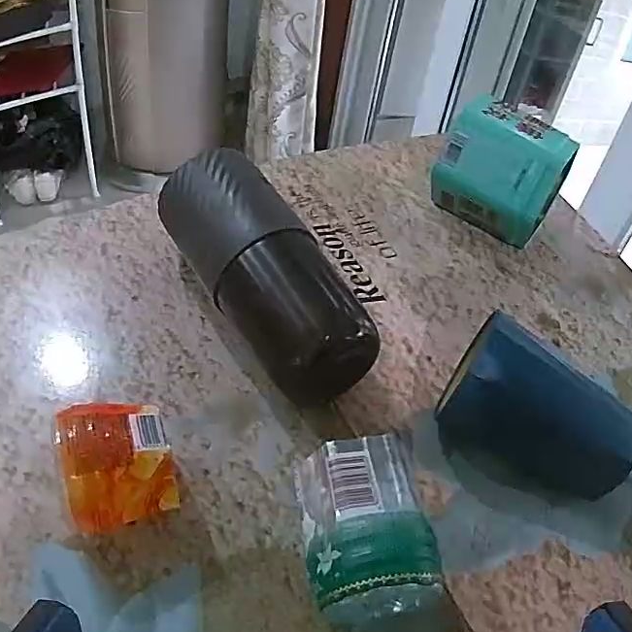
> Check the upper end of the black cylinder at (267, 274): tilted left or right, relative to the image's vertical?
left
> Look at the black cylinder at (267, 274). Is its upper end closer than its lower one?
nope
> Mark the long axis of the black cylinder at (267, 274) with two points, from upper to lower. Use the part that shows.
(186, 161) and (347, 389)
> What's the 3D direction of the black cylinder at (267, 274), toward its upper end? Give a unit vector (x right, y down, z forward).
(-0.53, -0.74, 0.42)
